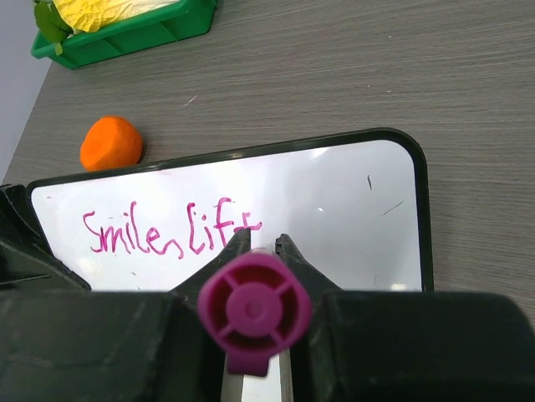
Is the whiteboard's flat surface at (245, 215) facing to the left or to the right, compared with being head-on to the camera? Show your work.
Normal (right, down, forward): [-0.36, 0.34, -0.87]
Result: left
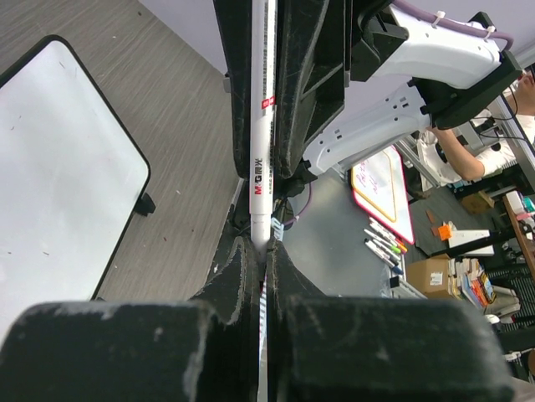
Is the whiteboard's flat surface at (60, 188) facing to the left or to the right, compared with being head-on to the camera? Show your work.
Normal (right, down, forward): [0.97, -0.02, -0.24]
Result: right
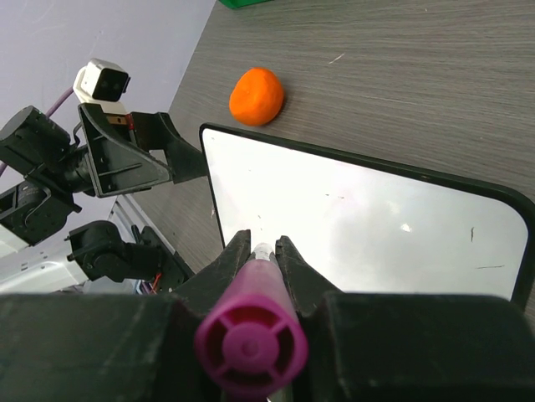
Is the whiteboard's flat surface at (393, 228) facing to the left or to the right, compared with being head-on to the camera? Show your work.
Normal (right, down, forward): [-0.73, 0.37, -0.58]
Result: left
